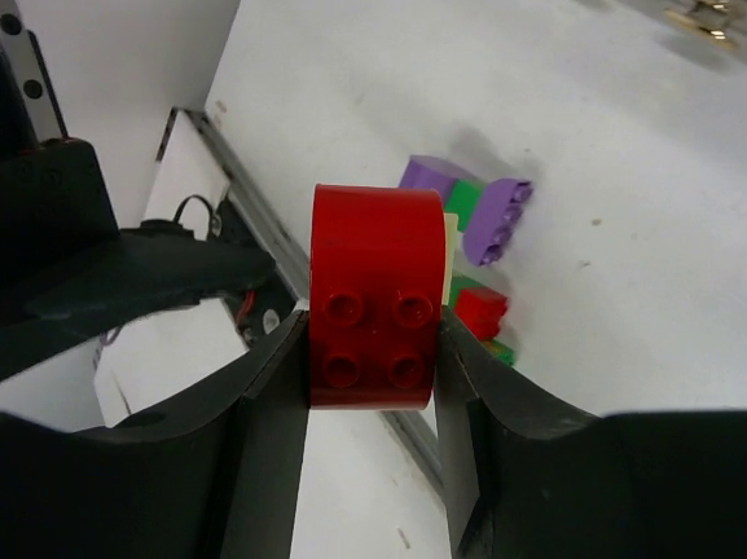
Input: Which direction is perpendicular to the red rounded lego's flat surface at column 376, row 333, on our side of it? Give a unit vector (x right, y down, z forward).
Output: [0.05, 0.32, -0.95]
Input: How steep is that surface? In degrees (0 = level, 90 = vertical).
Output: 51°
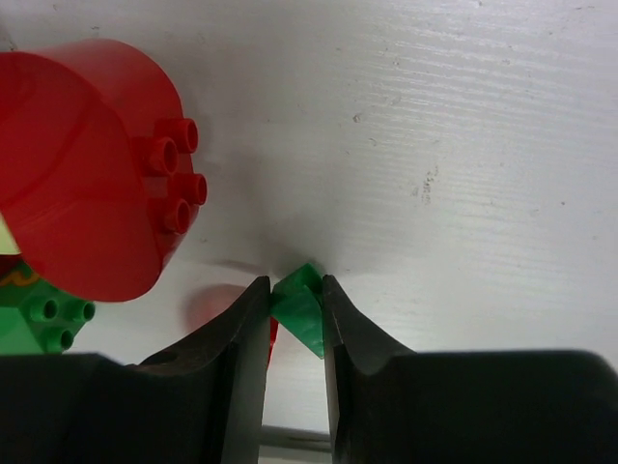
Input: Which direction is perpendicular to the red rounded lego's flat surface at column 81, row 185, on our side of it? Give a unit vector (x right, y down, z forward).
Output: [-0.06, 0.51, -0.86]
